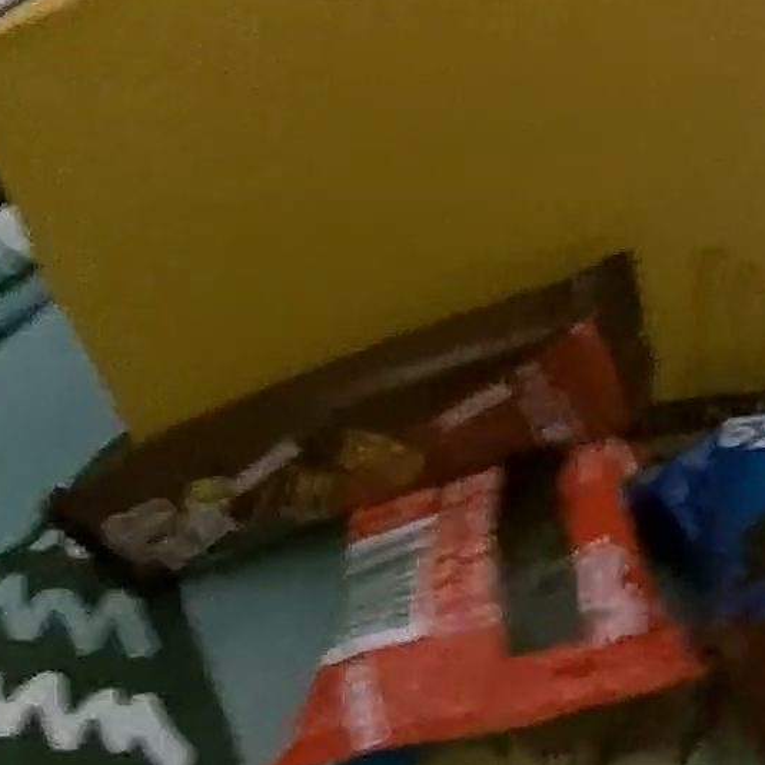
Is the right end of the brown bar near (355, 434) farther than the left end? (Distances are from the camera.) Nope.
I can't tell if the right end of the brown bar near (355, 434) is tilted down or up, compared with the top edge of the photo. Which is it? Up.
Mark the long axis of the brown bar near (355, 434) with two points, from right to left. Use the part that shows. (657, 342) and (65, 553)
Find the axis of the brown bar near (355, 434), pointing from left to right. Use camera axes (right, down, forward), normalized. x=0.88, y=-0.30, z=-0.37
